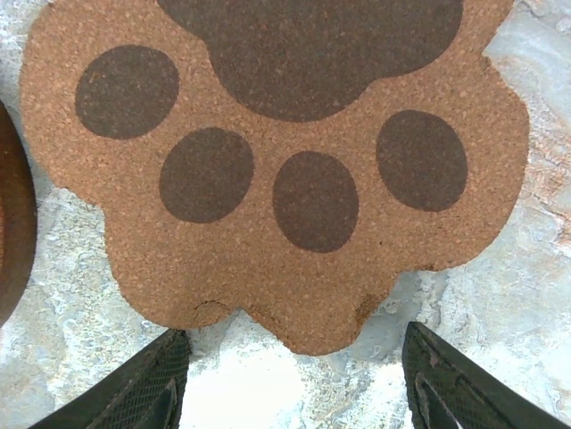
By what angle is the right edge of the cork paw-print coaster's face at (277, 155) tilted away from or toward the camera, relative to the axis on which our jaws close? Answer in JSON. {"direction": "none", "degrees": 0}
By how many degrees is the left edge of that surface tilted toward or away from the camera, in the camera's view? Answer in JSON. {"direction": "away", "degrees": 3}
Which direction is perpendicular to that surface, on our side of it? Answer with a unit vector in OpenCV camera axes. [-0.03, 0.19, -0.98]
